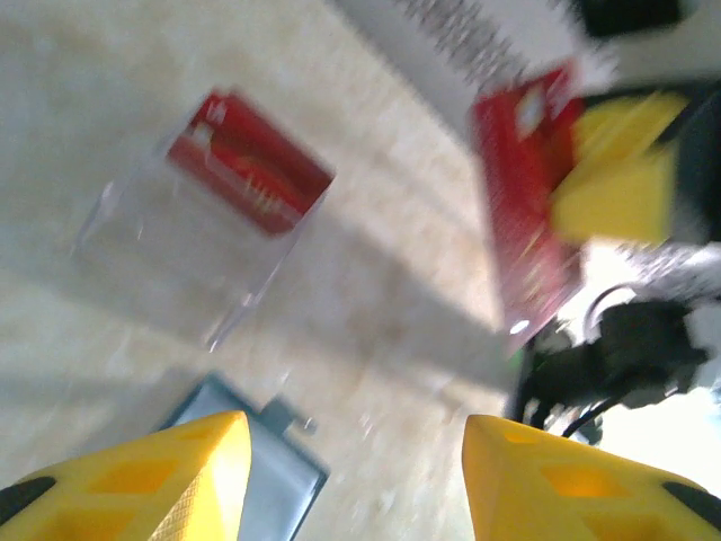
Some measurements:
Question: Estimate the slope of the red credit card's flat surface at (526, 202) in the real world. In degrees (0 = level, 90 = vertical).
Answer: 34 degrees

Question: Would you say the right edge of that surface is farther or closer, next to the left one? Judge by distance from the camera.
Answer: farther

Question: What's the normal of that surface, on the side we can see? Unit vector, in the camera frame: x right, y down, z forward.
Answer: [0.58, 0.17, -0.80]

